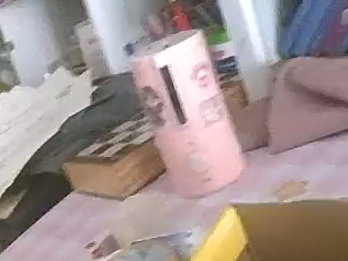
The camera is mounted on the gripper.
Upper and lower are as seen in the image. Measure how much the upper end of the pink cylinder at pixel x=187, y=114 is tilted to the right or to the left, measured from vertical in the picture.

19° left

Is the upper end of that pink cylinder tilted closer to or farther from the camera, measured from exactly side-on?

closer

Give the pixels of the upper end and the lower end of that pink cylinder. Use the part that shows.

x=161, y=36 and x=216, y=191

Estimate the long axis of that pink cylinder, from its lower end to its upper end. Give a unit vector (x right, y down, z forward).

[-0.36, -0.89, -0.28]

